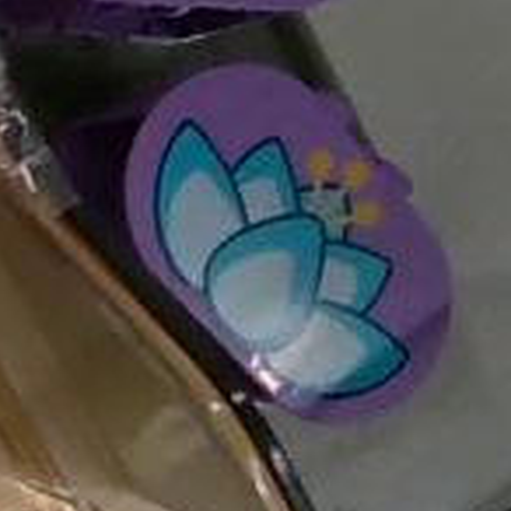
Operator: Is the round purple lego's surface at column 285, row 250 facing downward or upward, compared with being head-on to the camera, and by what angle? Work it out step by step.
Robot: Normal (right, down, forward): [0.54, 0.01, -0.84]
Result: 0°
